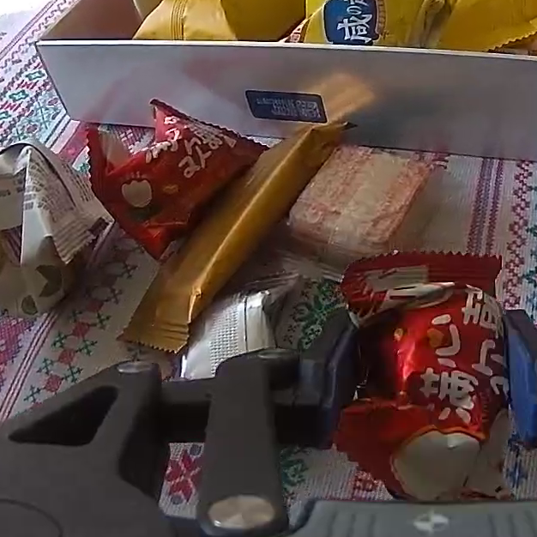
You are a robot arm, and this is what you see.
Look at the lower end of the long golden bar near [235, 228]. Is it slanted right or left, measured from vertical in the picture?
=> Left.
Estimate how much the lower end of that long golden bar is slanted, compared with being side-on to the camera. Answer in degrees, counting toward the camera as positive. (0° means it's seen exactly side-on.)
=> 18
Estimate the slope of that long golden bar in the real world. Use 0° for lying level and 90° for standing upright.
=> 4 degrees.
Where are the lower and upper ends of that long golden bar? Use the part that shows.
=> [138, 348] and [337, 110]
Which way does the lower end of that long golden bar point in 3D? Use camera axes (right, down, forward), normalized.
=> x=-0.60, y=0.75, z=-0.28
